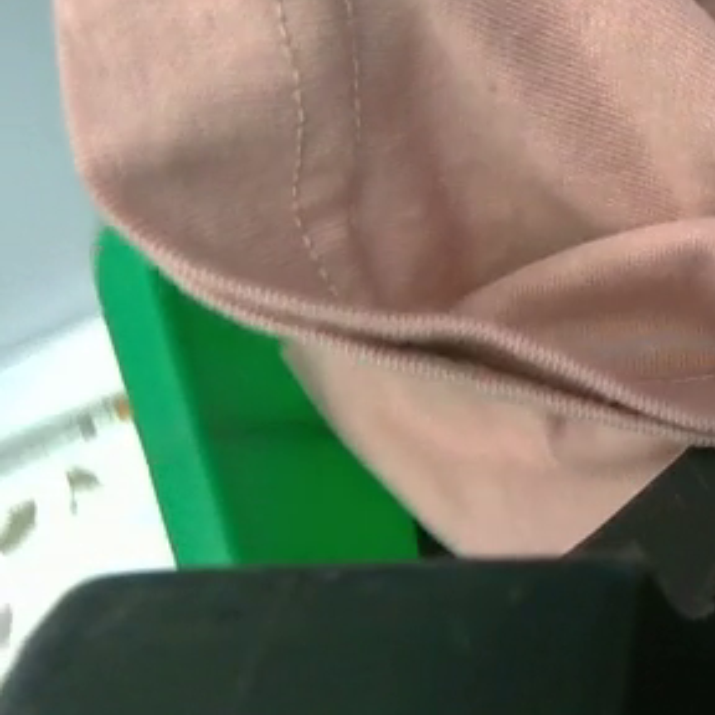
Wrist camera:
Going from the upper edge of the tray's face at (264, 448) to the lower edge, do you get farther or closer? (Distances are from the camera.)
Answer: Closer
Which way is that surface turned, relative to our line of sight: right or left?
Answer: Right
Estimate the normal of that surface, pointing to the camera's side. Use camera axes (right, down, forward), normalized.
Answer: [0.64, -0.40, -0.66]
